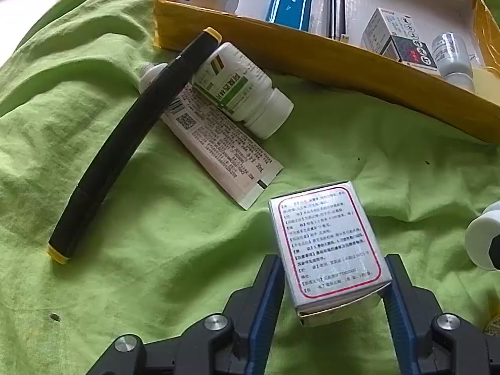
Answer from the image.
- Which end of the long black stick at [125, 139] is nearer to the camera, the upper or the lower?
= the lower end
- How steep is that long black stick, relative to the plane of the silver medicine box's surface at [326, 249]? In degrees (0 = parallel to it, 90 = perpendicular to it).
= 9 degrees
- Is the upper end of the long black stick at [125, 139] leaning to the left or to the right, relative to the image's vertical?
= to the right
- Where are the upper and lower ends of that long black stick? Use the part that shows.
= [215, 32] and [56, 261]
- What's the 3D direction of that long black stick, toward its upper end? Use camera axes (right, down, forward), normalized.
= (0.50, -0.83, 0.24)
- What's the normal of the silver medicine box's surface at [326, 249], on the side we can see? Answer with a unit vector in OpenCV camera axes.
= (-0.13, -0.52, -0.85)
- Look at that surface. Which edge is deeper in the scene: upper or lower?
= the upper edge
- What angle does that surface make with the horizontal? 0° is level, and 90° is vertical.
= 12 degrees
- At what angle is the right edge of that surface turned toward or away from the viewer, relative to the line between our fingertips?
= 4 degrees away from the viewer
